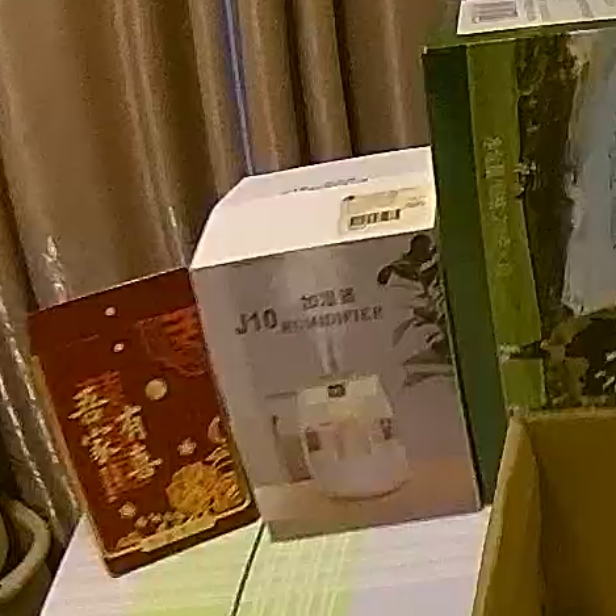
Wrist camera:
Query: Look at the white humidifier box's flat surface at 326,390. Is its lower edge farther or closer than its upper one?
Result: farther
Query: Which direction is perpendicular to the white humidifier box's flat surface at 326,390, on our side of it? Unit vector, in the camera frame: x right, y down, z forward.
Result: [-0.13, 0.45, -0.88]
